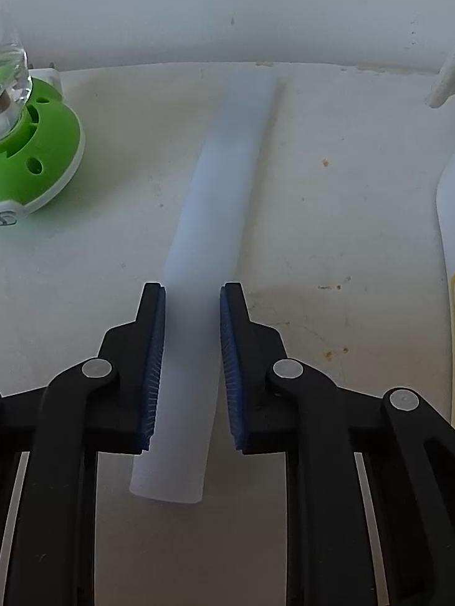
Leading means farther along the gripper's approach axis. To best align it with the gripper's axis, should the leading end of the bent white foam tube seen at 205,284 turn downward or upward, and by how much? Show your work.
Ends: upper 242,64; lower 161,500
Axis, lower to upper (right, down, forward): [0.14, -0.94, 0.32]
Fingers: [-0.09, -0.50, 0.86]
Result: turn it down by 42°
